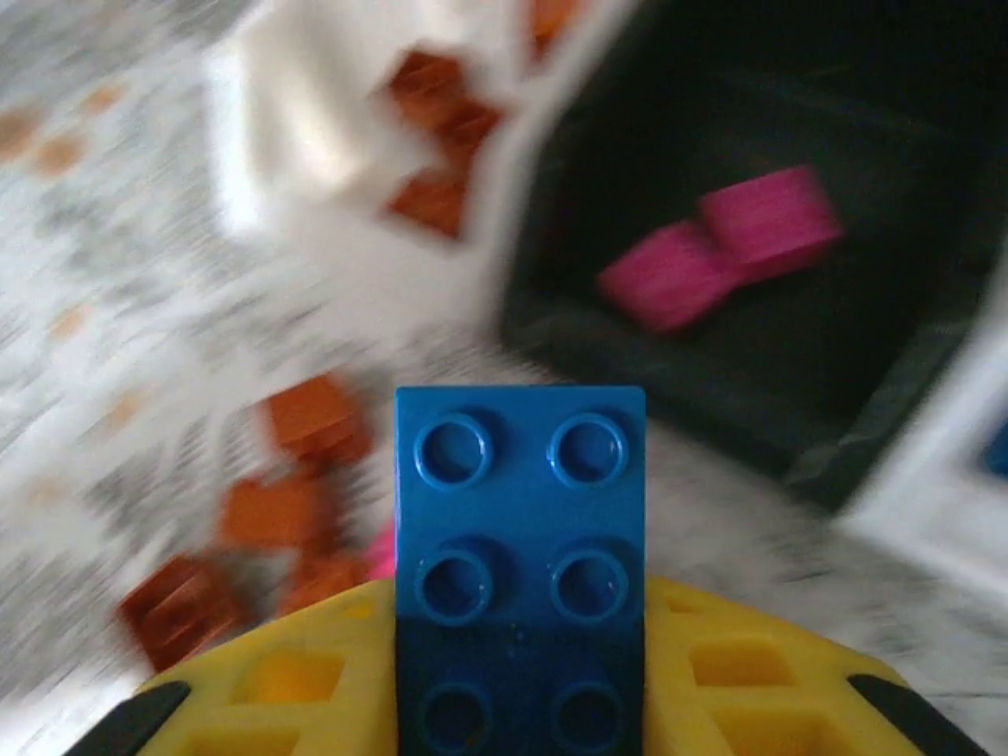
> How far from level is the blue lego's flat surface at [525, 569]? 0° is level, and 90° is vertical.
17°
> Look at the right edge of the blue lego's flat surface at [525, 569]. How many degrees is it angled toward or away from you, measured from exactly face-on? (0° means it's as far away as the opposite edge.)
0°
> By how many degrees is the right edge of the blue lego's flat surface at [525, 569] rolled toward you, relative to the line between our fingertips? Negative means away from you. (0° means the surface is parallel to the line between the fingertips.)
1
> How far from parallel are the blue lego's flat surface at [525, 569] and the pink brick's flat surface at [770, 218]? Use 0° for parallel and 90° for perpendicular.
14°
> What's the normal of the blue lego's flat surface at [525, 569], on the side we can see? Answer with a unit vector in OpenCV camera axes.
[-0.03, -0.09, -1.00]
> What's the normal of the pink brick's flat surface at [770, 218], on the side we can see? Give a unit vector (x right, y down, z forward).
[-0.15, -0.30, -0.94]
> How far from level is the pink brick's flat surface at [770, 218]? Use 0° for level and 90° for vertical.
3°
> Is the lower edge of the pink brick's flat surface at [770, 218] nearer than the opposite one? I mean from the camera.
Yes
